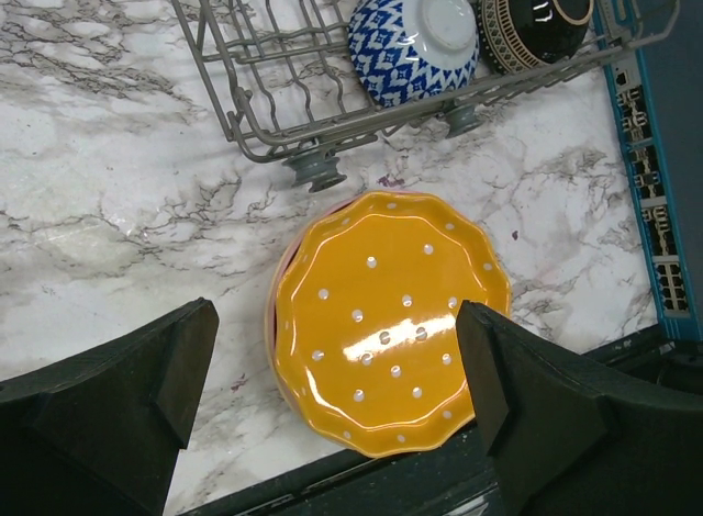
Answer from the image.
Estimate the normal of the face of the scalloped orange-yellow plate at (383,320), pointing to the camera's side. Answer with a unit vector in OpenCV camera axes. [0.34, -0.04, -0.94]
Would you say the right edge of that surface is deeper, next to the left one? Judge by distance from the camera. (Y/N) Y
